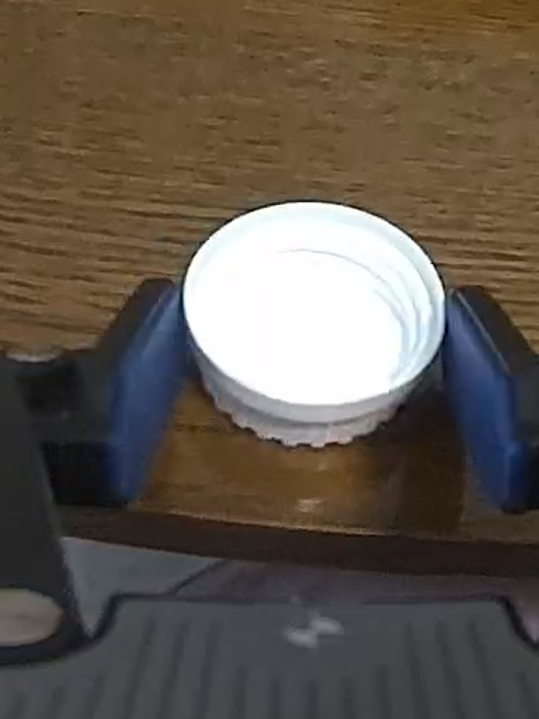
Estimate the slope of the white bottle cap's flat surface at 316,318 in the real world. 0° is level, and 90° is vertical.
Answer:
9°
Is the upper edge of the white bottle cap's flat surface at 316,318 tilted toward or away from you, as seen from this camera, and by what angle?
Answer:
30° away
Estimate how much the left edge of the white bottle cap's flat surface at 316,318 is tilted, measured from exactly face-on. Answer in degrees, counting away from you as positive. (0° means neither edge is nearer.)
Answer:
-5
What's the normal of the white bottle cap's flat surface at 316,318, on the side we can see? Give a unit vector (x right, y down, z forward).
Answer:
(0.03, -0.46, -0.89)
